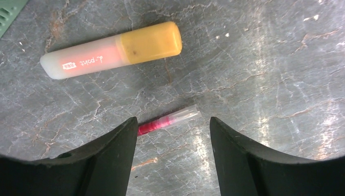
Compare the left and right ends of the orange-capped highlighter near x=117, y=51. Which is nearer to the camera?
the right end
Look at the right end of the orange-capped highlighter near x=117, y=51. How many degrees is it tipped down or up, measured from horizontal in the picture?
13 degrees up
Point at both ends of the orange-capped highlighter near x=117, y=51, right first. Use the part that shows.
x=181, y=37 and x=42, y=69
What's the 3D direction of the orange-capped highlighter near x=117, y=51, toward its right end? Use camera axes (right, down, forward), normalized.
x=0.96, y=-0.15, z=-0.23
